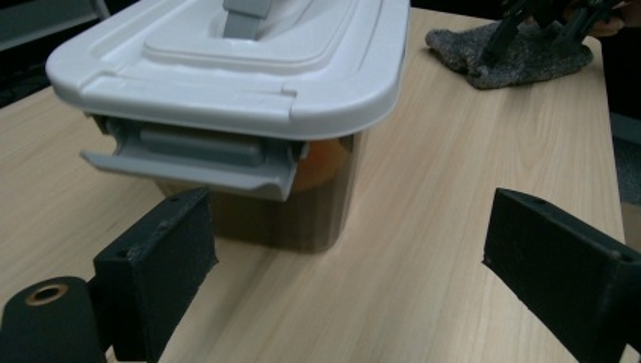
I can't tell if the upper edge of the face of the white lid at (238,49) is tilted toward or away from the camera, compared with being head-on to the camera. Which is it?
away

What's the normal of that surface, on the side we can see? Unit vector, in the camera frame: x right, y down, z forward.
x=-0.03, y=-0.70, z=-0.72

